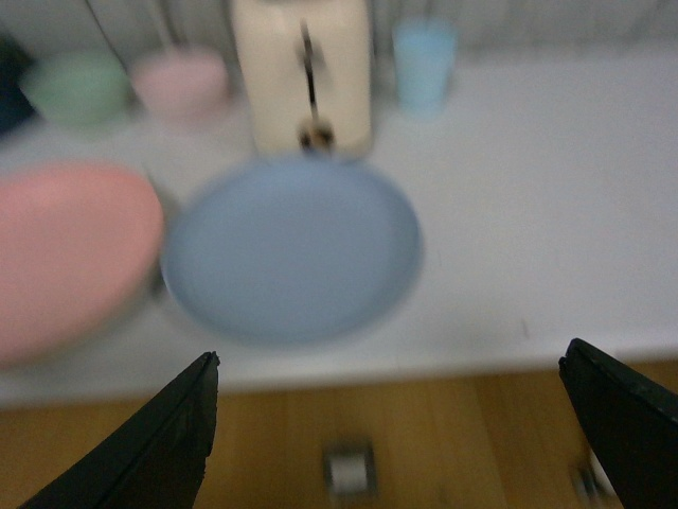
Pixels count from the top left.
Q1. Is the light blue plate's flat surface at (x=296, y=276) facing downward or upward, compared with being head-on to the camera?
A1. Upward

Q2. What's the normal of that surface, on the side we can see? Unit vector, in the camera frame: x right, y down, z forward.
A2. (-0.04, -0.71, -0.71)

